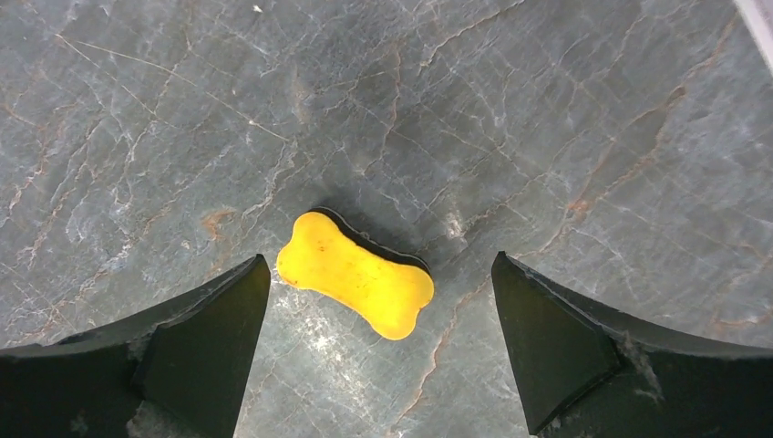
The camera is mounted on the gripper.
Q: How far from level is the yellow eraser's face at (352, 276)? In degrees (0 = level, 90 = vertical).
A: 4°.
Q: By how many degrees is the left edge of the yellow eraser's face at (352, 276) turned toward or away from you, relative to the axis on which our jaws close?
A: 3° away.
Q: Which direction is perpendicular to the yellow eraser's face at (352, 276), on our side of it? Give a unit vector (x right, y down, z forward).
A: (-0.05, 0.06, -1.00)
